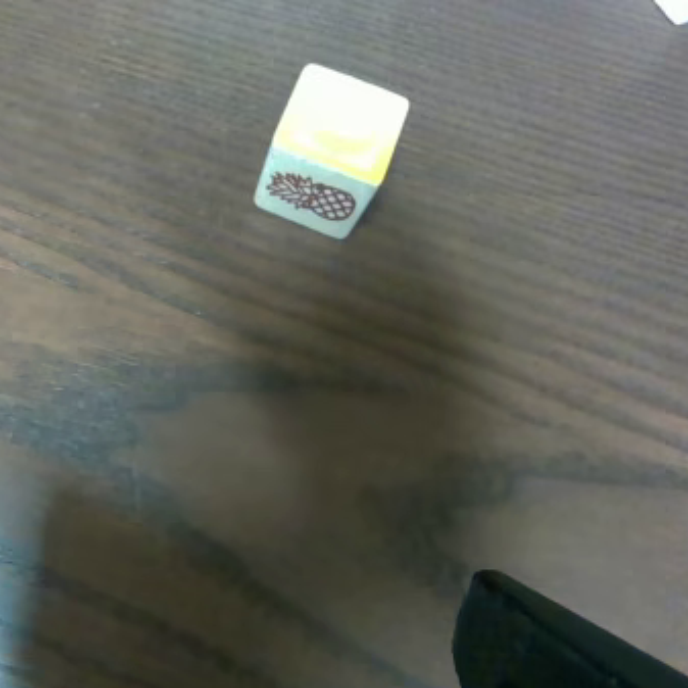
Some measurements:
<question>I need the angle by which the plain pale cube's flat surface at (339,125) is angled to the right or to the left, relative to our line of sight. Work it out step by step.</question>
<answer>Normal (right, down, forward): [0.24, -0.22, -0.95]
Result: 14 deg to the right</answer>
